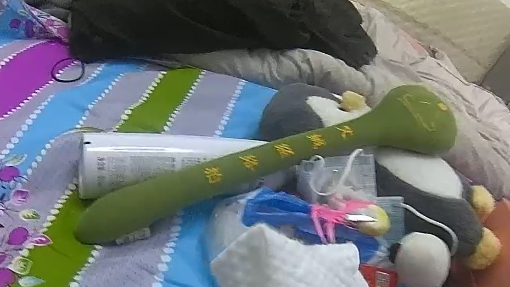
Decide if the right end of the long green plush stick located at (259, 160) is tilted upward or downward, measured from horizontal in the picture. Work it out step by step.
Ends: right (451, 110); left (75, 233)
Result: up

